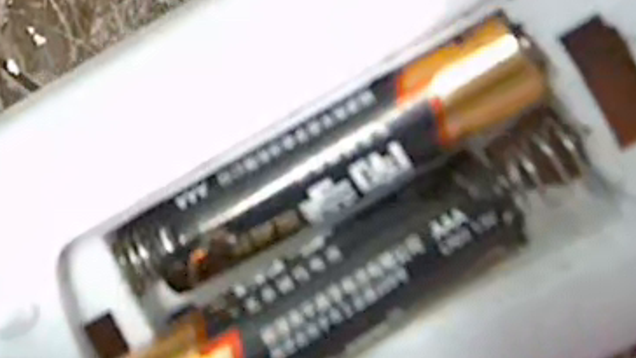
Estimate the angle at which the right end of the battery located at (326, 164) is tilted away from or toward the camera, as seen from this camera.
toward by 5°
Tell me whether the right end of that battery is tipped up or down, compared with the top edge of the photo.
up
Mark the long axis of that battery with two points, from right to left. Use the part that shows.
(535, 48) and (123, 278)
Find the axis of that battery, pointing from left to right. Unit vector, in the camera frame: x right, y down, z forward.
x=0.88, y=-0.47, z=-0.10
